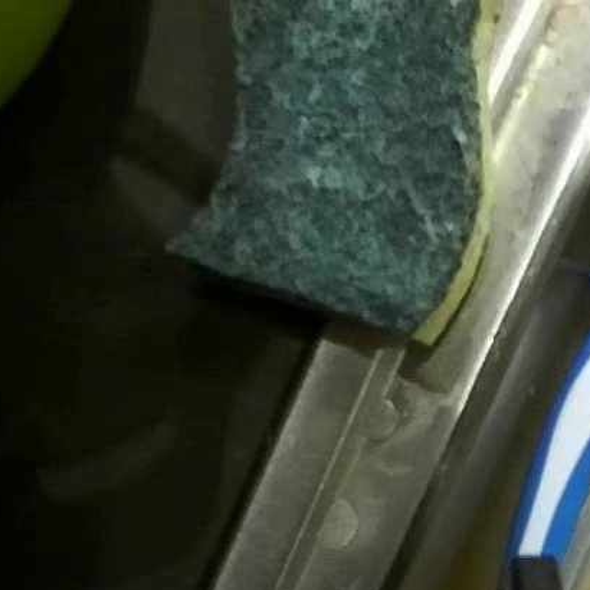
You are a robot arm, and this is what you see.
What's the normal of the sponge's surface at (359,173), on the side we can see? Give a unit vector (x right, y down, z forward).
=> (-0.41, -0.17, -0.90)
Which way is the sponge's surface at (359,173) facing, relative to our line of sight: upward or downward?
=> up
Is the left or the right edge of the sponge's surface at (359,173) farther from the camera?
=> left
